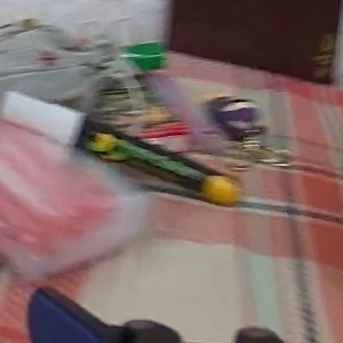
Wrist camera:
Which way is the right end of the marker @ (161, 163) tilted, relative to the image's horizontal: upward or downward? Down
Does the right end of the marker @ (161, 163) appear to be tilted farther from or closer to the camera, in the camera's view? Farther
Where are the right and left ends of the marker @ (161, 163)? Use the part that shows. (240, 197) and (81, 130)
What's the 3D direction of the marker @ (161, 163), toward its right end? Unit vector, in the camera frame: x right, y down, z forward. x=0.90, y=0.37, z=0.23
